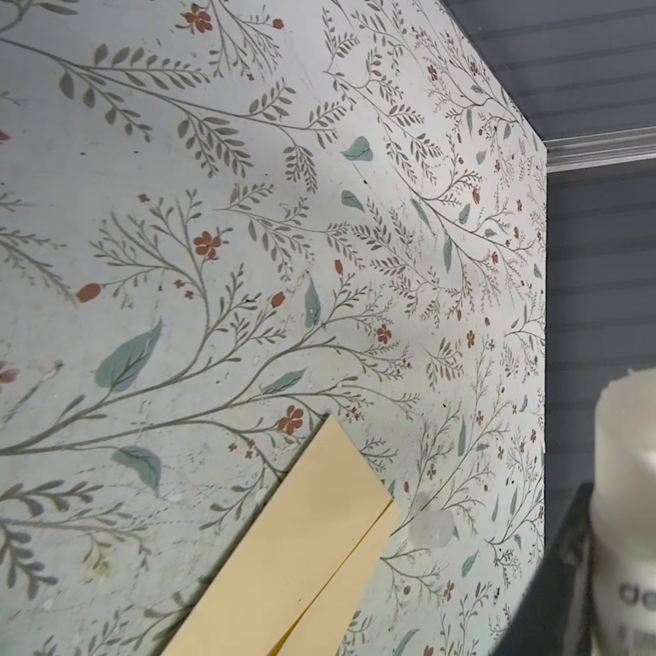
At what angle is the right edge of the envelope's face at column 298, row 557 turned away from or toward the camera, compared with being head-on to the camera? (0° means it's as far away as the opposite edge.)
48° away from the camera
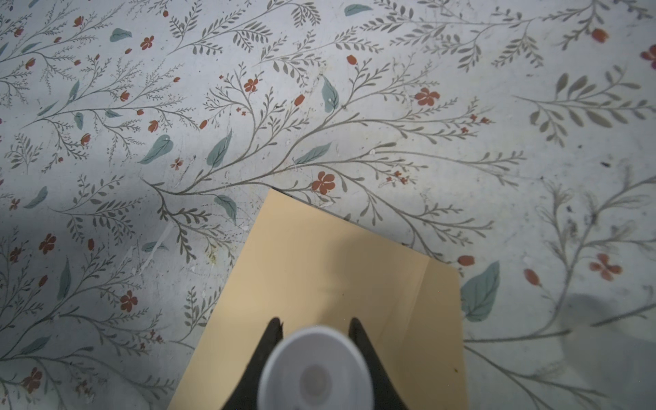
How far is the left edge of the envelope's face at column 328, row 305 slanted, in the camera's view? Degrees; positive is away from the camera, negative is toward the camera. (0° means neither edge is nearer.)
9
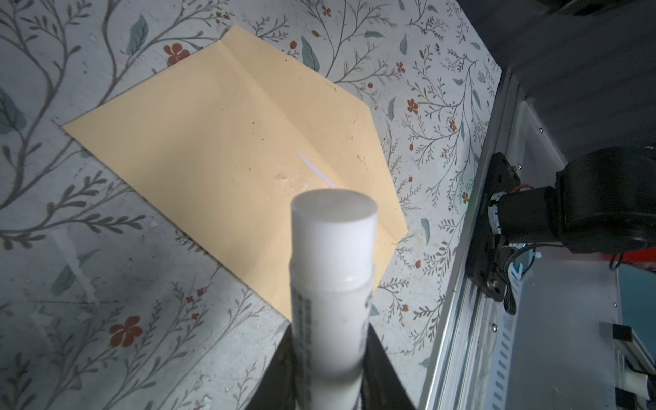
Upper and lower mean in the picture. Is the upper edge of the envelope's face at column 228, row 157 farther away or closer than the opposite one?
Farther away
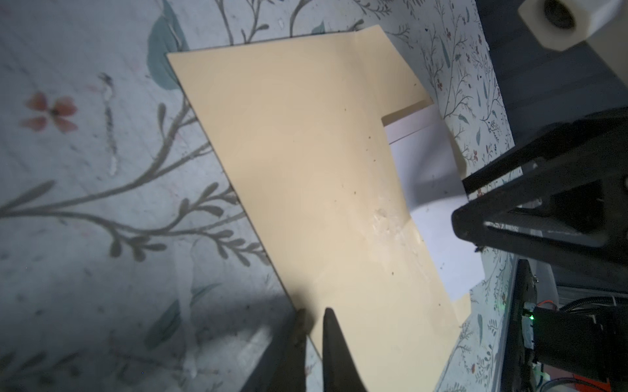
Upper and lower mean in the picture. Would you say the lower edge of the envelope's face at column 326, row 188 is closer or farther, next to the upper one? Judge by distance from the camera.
Closer
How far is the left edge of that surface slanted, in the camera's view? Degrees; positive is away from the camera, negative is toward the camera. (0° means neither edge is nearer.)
-39
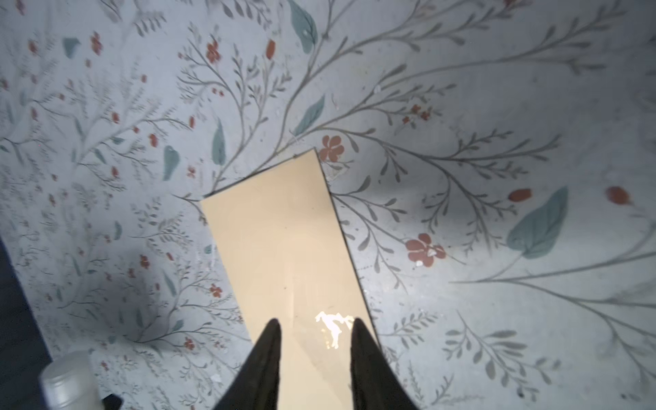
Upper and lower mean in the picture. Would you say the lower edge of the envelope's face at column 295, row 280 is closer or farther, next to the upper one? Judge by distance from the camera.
Farther
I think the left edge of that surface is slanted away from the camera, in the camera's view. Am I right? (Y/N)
Y
